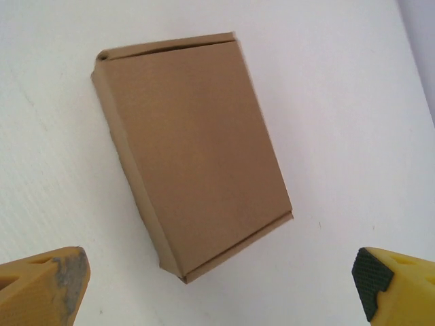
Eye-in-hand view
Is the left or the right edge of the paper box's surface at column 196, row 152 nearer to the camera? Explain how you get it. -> Normal (right, down, forward): x=0.46, y=-0.05, z=-0.89
Result: The left edge.
